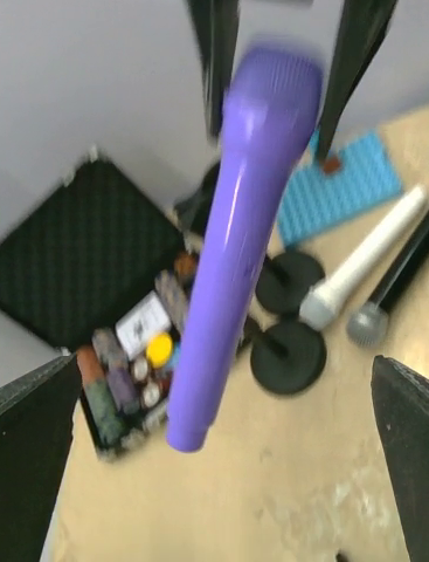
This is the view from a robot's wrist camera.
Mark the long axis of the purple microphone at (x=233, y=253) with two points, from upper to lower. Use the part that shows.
(x=288, y=47) and (x=181, y=451)

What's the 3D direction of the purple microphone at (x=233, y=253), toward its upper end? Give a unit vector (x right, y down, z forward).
(0.23, -0.90, -0.38)

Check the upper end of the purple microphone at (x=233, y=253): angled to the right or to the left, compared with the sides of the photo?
Right.

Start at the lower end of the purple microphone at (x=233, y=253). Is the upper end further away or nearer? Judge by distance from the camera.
Nearer.

